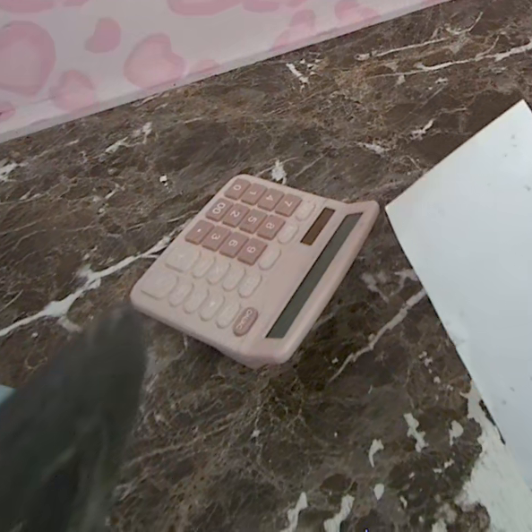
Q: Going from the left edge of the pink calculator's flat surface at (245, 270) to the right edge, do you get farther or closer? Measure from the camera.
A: Closer
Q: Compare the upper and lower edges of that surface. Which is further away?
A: The upper edge
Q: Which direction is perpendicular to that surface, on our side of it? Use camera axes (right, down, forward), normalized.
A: [-0.28, -0.65, -0.70]
